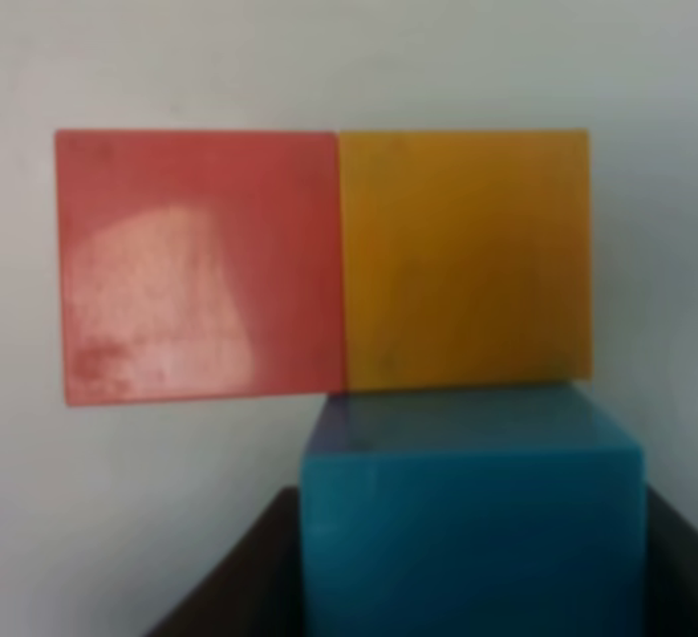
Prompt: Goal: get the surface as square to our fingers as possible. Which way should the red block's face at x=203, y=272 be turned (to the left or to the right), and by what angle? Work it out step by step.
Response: Normal (right, down, forward): [0.03, 0.04, -1.00]
Fingers: [0.08, -0.38, 0.92]
Result: Turn it 8 degrees to the left.

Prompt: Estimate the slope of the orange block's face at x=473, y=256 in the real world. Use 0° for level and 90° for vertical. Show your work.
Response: Normal (right, down, forward): [0.04, 0.05, -1.00]
Up: [0.05, 0.06, -1.00]
Result: 1 degree.

